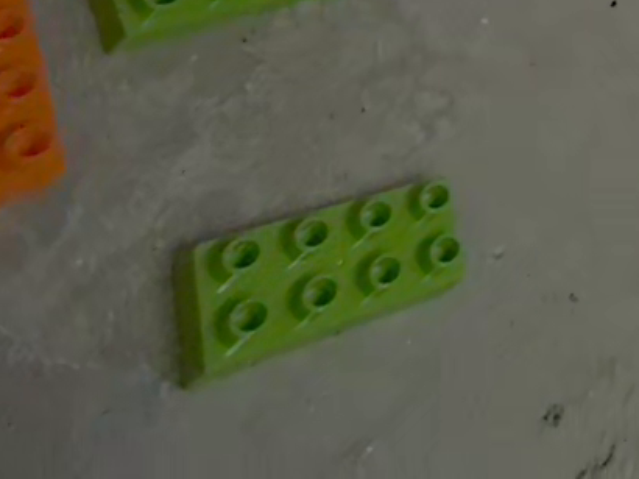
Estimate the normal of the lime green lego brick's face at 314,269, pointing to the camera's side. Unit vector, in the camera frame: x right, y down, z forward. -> [0.39, -0.35, -0.85]
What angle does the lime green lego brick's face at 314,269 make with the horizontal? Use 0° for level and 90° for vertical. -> 2°
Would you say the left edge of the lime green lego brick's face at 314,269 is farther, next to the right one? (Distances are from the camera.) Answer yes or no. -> no
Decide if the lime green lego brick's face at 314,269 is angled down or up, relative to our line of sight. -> up
